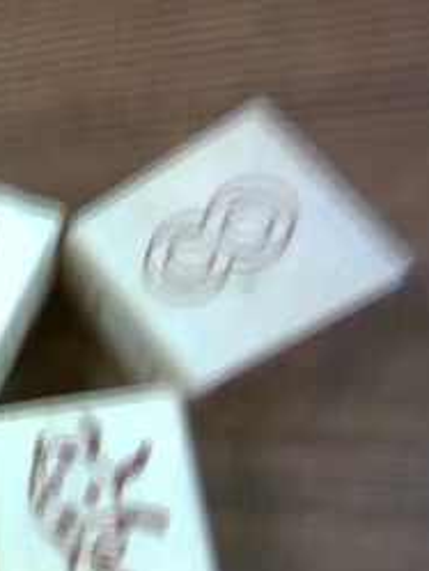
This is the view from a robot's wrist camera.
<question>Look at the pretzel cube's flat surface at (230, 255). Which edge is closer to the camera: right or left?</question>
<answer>the left edge</answer>
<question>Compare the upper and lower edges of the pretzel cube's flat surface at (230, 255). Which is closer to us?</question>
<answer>the lower edge</answer>
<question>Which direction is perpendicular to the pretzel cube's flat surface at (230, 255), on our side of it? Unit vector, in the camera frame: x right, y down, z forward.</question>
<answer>[0.19, -0.27, -0.95]</answer>
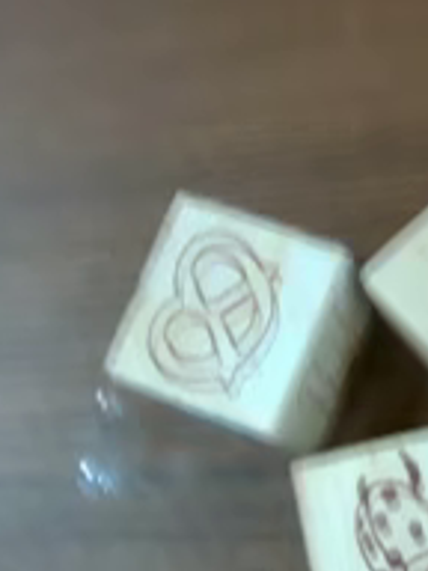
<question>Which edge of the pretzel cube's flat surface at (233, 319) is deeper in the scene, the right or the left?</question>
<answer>the left edge</answer>
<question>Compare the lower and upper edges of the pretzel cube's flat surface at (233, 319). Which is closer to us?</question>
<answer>the lower edge</answer>
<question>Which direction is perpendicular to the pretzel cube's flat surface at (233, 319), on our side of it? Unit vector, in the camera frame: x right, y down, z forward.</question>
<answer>[-0.29, -0.26, -0.92]</answer>
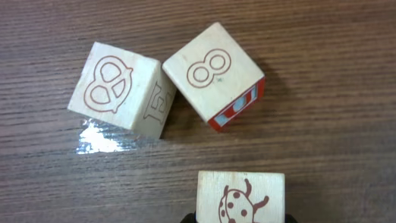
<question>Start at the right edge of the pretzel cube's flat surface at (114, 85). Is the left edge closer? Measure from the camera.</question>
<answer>nope</answer>
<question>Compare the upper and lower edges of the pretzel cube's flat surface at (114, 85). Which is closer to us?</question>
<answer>the lower edge</answer>
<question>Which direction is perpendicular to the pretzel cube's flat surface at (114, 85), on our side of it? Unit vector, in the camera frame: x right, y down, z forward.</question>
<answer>[-0.19, -0.22, -0.96]</answer>
